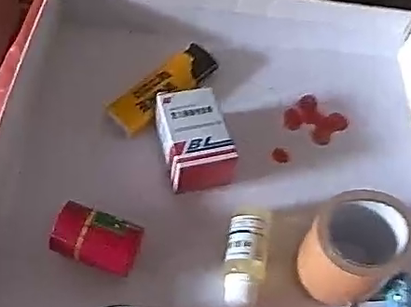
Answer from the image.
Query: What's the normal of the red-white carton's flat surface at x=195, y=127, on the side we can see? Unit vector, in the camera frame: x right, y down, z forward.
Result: x=0.12, y=-0.48, z=-0.87
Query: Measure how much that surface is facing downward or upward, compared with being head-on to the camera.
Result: 31 degrees upward
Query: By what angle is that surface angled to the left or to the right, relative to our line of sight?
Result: 7 degrees to the right
